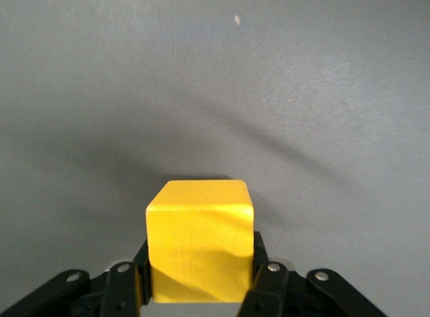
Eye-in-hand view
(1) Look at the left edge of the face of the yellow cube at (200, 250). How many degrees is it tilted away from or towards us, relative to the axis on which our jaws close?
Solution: 1 degree away
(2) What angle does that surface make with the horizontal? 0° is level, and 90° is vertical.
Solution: 2 degrees
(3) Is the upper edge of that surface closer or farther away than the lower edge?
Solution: Closer
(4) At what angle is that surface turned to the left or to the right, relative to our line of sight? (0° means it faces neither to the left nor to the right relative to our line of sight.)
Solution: 4 degrees left
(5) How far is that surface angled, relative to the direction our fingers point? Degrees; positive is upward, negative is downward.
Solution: 1
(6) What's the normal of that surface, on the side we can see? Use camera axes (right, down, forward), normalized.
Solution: x=-0.02, y=0.11, z=-0.99
